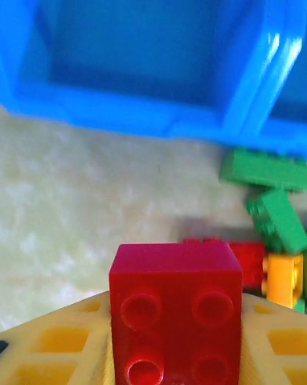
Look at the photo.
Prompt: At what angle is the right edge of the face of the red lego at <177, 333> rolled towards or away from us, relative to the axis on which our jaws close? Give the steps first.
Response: Normal (right, down, forward): (-0.04, 0.09, -0.99)
Line between the fingertips: (1.00, 0.01, -0.08)
Result: Away by 2 degrees.

